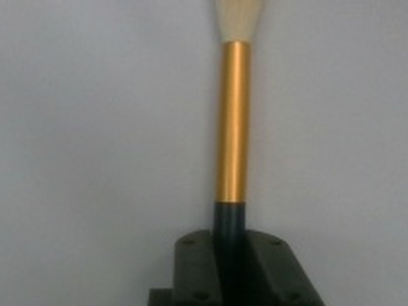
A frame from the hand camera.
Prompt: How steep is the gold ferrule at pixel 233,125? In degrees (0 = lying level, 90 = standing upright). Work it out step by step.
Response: Ends: lower 230,201; upper 237,42
Axis, upper to lower (right, down, forward): [-0.03, 1.00, 0.01]
Up: [0.01, 0.03, -1.00]
Result: 1 degree.

